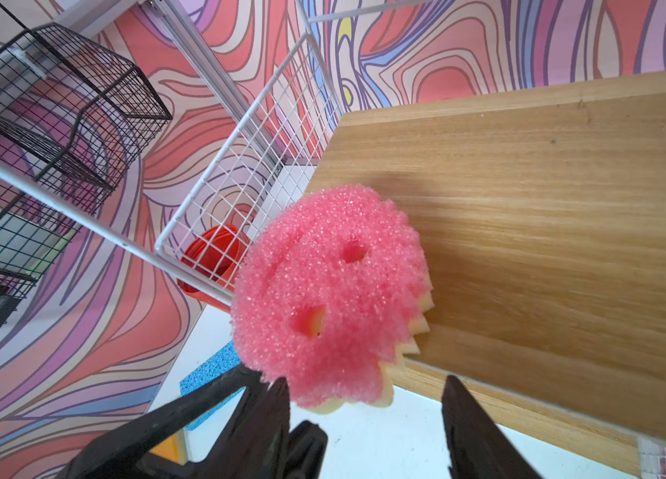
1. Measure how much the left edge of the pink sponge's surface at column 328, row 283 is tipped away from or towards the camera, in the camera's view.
Away by 27 degrees
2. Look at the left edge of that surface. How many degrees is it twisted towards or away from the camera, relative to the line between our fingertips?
Away by 20 degrees
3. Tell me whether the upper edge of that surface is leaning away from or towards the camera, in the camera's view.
Away
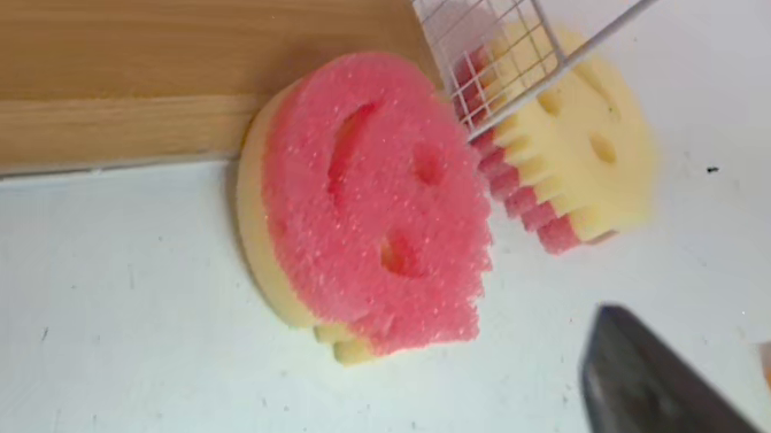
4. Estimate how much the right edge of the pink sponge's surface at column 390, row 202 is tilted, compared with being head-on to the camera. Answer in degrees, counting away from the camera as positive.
40
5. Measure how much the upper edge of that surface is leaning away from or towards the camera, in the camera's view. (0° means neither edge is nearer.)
Away by 13 degrees
